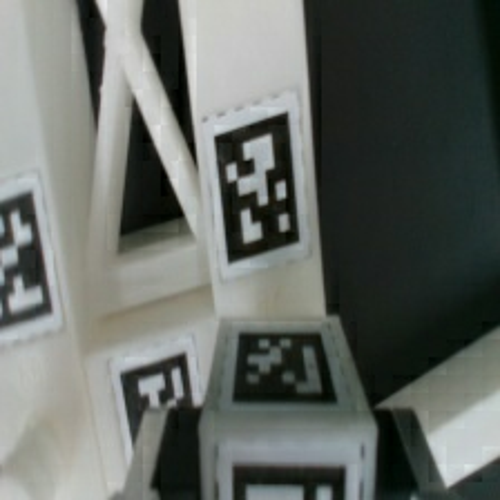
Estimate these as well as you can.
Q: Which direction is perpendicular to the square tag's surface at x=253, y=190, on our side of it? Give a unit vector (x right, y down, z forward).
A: (-0.05, 0.23, -0.97)
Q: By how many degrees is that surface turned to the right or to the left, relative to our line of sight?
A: left by 2°
